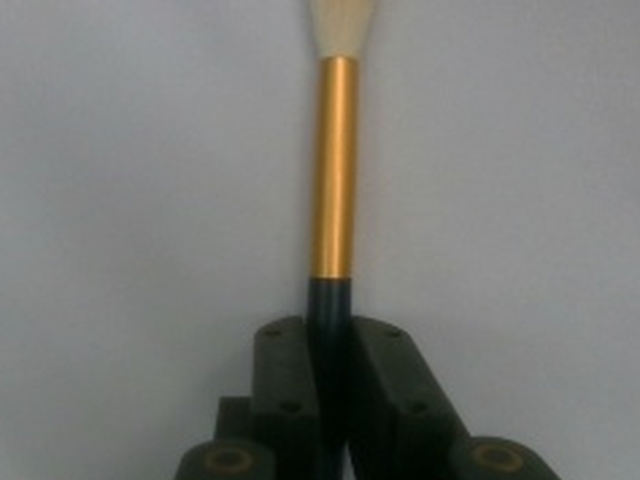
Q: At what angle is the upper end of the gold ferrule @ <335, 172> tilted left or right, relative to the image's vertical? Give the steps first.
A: Ends: upper <340, 57>; lower <330, 276>
Result: 2 degrees right
